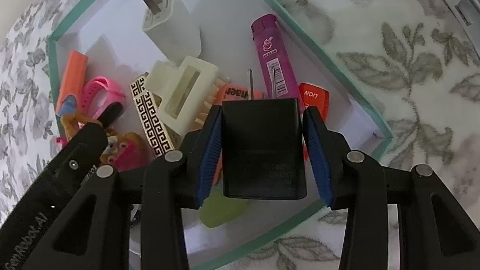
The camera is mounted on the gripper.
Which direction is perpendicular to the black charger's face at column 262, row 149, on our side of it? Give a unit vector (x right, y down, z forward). [-0.24, -0.11, -0.97]
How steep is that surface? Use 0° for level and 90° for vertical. 4 degrees
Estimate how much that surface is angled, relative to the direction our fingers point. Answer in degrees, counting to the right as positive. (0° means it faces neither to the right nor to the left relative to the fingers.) -12
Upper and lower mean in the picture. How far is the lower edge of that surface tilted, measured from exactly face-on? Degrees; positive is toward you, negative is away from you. 2
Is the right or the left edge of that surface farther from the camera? left
